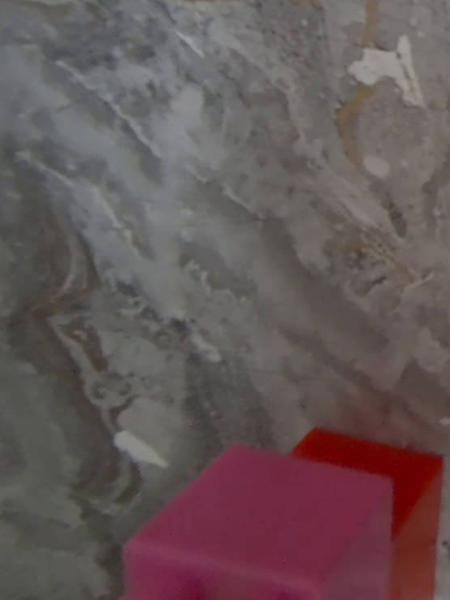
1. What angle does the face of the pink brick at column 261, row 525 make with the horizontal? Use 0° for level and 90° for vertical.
87°
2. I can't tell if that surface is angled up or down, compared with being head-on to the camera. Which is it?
up
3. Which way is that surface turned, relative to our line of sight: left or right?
left
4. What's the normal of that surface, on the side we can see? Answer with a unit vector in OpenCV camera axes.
[-0.14, -0.80, -0.59]
